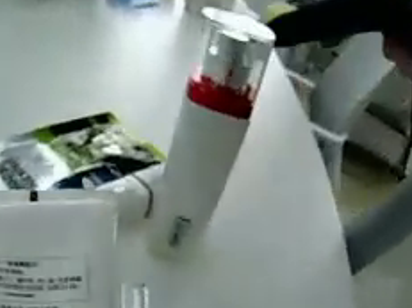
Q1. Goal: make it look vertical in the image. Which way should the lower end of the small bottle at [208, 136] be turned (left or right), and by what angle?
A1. turn it right by 19°

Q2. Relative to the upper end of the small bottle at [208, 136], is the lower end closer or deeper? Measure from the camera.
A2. deeper

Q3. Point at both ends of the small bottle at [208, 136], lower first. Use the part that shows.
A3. [161, 257] and [243, 14]

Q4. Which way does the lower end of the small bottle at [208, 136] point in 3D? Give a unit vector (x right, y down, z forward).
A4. (-0.33, 0.84, 0.44)

